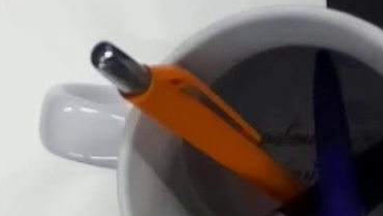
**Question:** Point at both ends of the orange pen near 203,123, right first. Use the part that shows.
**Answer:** 300,196 and 97,44

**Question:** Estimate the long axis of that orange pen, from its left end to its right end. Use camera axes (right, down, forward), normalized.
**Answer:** x=0.58, y=0.42, z=0.70

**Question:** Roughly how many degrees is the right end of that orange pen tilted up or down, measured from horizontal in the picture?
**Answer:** 37° down

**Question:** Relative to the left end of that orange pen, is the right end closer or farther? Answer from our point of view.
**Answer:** Farther

